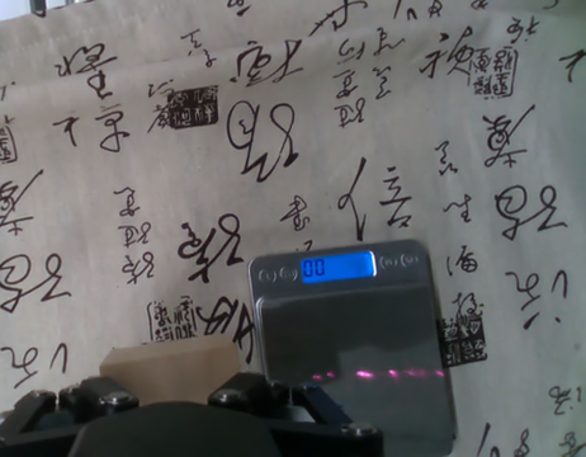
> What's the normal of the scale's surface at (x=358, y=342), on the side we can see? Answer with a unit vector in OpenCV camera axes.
[0.21, -0.08, -0.98]
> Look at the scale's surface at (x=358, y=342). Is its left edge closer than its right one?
yes
